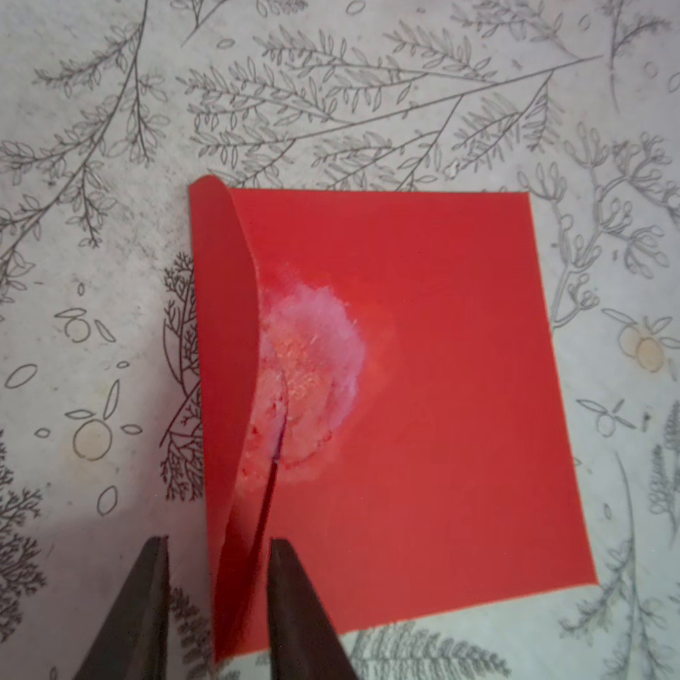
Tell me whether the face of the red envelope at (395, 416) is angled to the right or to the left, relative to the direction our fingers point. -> right
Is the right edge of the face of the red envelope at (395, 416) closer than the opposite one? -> no
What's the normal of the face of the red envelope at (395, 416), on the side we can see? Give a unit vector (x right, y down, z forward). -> [0.45, -0.11, -0.89]
